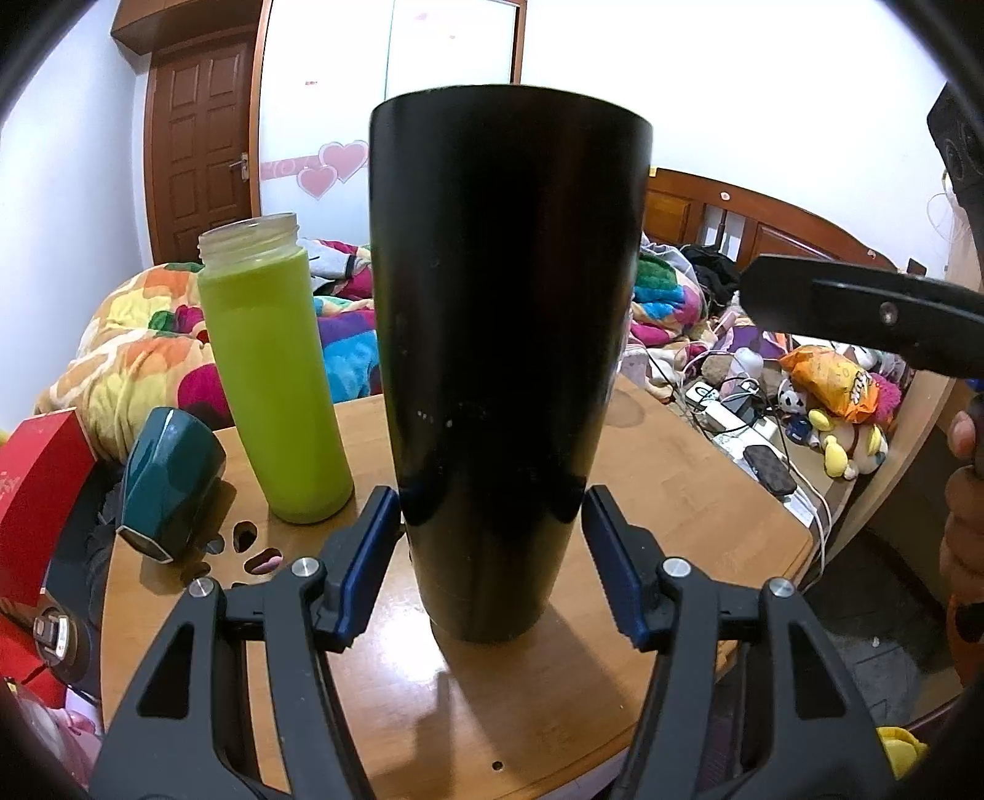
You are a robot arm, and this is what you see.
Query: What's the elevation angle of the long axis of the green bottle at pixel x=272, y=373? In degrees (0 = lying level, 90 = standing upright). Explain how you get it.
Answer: Ends: upper x=245, y=220; lower x=323, y=520
Axis, lower to upper (right, down, forward): x=0.03, y=-0.84, z=-0.54
Up: x=0.06, y=-0.85, z=-0.52
Result: 88 degrees.
